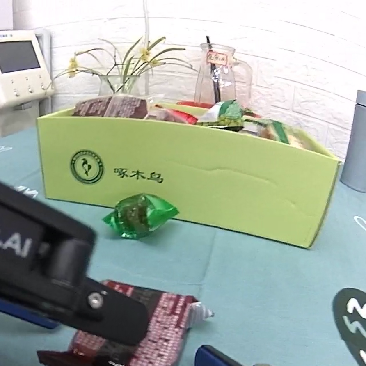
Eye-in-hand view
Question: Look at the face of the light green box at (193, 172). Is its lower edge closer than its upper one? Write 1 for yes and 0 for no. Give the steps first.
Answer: Normal (right, down, forward): (-0.15, 0.35, -0.93)
Result: 0

